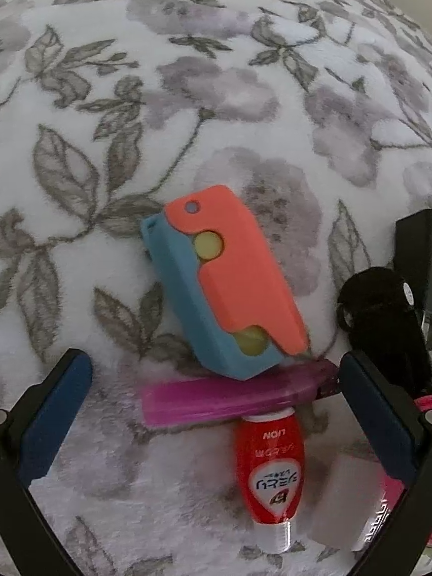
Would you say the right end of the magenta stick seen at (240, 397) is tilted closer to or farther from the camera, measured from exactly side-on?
Farther from the camera.
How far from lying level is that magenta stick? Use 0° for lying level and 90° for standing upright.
2°.
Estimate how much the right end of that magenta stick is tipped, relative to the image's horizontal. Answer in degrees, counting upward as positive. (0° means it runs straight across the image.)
10
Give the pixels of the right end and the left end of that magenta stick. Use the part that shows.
(338, 374) and (141, 409)
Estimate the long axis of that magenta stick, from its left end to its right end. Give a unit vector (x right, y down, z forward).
x=0.98, y=-0.11, z=0.15
